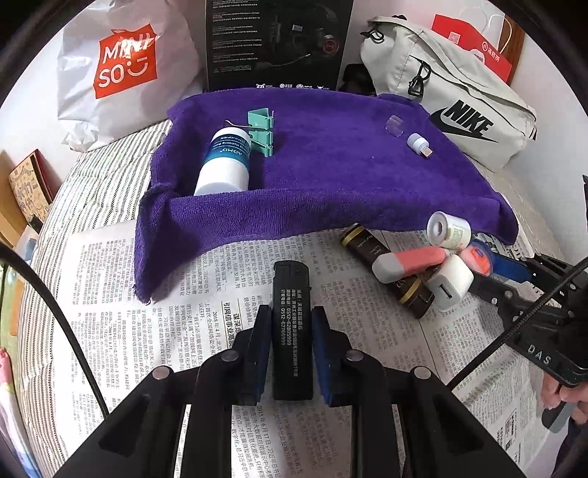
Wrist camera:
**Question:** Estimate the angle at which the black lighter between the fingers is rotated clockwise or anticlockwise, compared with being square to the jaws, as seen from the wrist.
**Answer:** Anticlockwise by 1 degree

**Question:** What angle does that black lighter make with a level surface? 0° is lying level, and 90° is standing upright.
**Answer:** 2 degrees

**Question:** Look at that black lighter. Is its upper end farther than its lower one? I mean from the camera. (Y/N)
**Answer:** Y

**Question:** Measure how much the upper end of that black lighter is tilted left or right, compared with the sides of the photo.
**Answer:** Left by 1 degree

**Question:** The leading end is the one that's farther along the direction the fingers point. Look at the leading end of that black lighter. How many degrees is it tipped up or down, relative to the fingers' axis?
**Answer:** Up by 46 degrees

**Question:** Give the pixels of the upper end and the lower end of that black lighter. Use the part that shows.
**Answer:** (291, 260) and (293, 401)

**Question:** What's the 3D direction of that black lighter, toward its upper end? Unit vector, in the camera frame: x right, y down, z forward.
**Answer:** x=-0.02, y=-0.84, z=0.55

